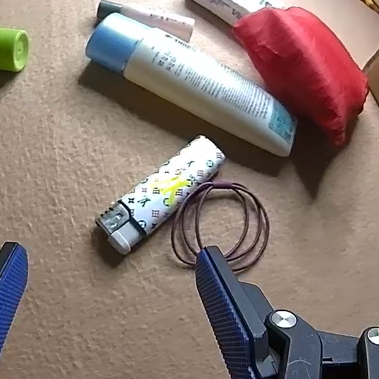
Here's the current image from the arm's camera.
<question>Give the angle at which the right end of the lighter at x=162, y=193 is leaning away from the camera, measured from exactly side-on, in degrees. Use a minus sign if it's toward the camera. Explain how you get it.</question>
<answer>Ends: right x=214, y=143; left x=108, y=242
Axis, left to right (right, down, forward): x=0.63, y=-0.62, z=0.47
Result: 25</answer>
